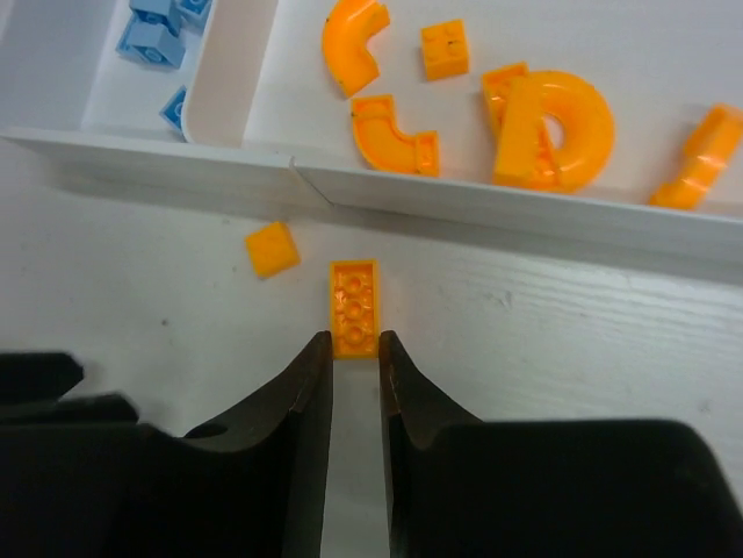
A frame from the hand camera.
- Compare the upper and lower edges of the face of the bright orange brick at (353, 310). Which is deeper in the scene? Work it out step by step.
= Normal (right, down, forward): x=0.04, y=-0.29, z=-0.96
Result: upper
